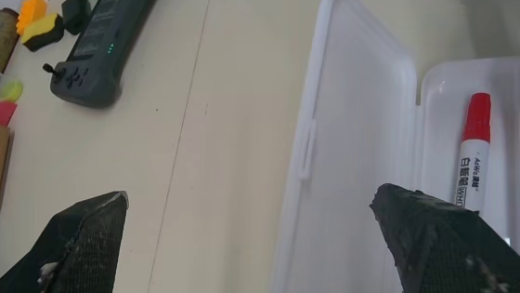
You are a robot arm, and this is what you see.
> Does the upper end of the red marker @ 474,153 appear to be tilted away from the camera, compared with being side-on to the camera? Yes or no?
Yes
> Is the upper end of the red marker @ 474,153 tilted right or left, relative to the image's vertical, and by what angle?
7 deg right
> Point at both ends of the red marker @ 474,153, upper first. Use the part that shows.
481,93 and 467,211
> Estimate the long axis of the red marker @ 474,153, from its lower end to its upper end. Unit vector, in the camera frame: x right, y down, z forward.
(0.28, -0.89, 0.36)
